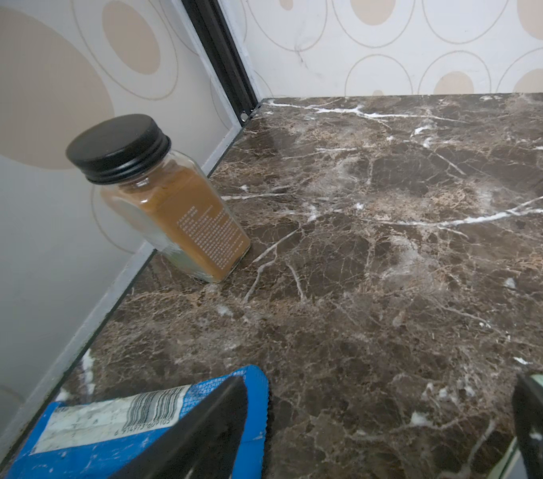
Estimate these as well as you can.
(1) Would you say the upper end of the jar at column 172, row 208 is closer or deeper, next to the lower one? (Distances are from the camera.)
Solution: closer
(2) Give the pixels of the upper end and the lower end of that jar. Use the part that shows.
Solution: column 96, row 125 and column 231, row 272
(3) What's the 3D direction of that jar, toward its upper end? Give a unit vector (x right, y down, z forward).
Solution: x=-0.40, y=-0.64, z=-0.66
